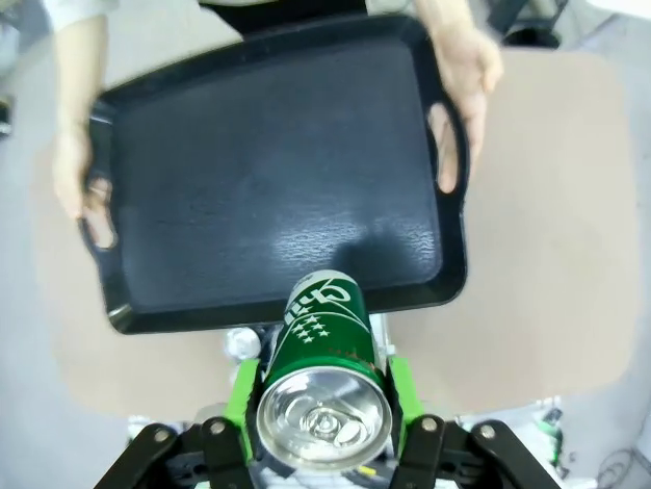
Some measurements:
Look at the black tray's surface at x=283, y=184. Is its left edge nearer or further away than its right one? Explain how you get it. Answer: Normal (right, down, forward): [-0.17, 0.10, -0.98]
Result: Further away
